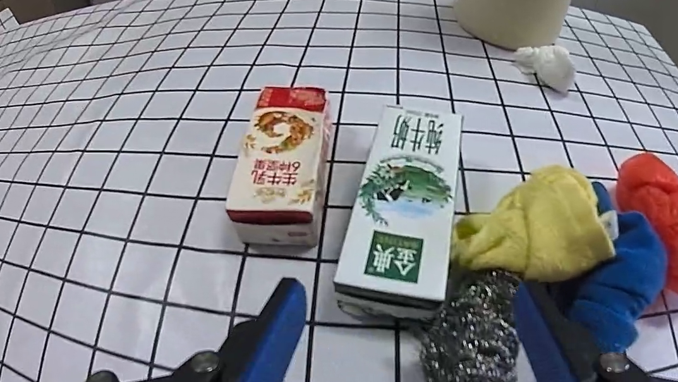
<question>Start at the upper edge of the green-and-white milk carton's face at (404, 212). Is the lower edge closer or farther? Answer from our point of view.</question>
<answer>closer</answer>
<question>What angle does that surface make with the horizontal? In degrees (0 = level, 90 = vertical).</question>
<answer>2°</answer>
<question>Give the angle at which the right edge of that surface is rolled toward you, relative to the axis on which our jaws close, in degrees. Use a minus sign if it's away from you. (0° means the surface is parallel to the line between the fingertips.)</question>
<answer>-3</answer>
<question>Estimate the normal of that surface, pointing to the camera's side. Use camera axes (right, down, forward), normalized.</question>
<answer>[-0.07, -0.59, -0.80]</answer>
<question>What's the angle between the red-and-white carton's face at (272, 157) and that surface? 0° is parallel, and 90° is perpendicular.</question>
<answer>6°</answer>
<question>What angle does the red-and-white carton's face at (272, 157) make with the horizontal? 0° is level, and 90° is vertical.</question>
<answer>4°</answer>
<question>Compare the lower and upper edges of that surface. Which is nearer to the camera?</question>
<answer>lower</answer>
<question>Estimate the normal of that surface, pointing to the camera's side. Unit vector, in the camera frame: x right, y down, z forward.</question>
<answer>[0.03, -0.61, -0.79]</answer>
